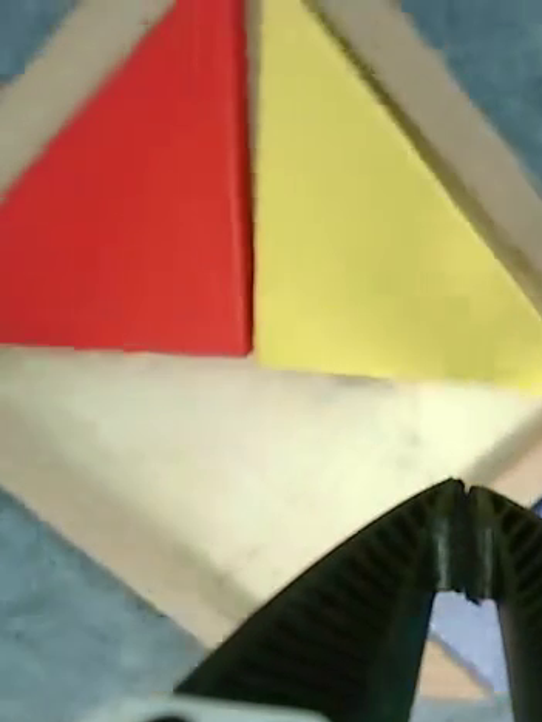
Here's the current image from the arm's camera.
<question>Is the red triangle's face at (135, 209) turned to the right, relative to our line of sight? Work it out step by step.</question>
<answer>Normal (right, down, forward): x=-0.28, y=0.30, z=-0.91
Result: no</answer>
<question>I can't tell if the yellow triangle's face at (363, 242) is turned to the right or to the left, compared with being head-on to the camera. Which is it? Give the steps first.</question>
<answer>Normal (right, down, forward): x=-0.25, y=0.30, z=-0.92
Result: left</answer>
